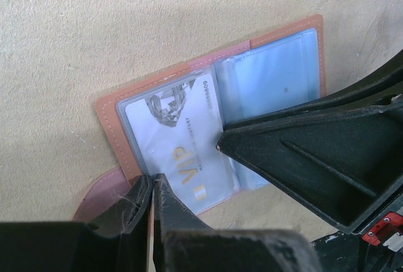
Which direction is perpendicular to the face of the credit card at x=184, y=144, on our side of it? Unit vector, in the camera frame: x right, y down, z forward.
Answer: x=0.41, y=0.23, z=-0.88
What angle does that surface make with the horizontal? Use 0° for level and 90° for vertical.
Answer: 5 deg
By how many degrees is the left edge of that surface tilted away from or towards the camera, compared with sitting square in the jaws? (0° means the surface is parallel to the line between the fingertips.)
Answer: 16 deg towards the camera
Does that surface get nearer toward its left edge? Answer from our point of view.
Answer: Yes
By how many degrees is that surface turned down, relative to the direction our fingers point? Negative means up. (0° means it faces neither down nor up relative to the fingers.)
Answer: -33
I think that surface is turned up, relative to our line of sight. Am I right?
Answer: No
